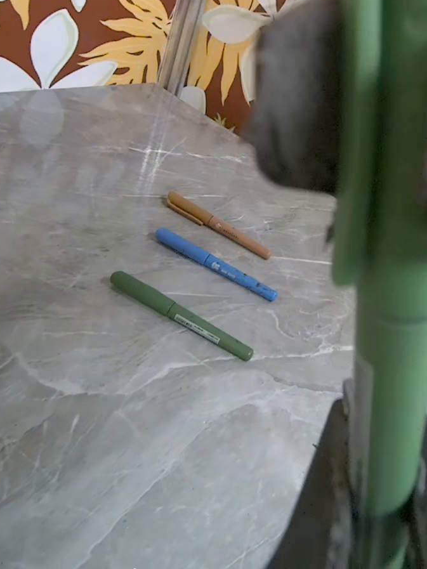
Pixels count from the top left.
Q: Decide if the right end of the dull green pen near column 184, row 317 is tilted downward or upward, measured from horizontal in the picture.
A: Downward.
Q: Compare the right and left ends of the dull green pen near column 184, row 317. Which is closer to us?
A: The right end.
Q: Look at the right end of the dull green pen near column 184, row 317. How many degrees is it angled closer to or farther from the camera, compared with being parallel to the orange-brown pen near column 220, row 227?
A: Closer to the camera by 2 degrees.
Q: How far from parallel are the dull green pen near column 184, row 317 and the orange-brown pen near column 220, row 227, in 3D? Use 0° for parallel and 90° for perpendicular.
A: 2 degrees.
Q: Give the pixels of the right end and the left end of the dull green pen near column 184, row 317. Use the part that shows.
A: column 251, row 356 and column 111, row 274
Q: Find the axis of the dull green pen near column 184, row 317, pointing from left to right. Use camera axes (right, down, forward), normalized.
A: [0.84, 0.50, -0.22]
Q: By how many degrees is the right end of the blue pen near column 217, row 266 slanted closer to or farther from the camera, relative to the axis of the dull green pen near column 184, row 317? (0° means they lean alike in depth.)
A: Farther from the camera by 3 degrees.
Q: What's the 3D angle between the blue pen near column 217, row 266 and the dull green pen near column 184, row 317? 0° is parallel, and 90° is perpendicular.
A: 3 degrees.
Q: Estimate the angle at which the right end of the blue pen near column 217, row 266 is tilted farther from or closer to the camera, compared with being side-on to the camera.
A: Closer to the camera by 11 degrees.
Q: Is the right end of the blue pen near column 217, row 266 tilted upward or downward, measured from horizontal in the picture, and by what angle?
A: Downward by 29 degrees.
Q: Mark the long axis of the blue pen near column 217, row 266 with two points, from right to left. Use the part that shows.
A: column 275, row 297 and column 156, row 232
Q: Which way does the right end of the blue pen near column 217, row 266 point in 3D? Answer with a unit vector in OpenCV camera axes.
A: [0.86, 0.48, -0.17]
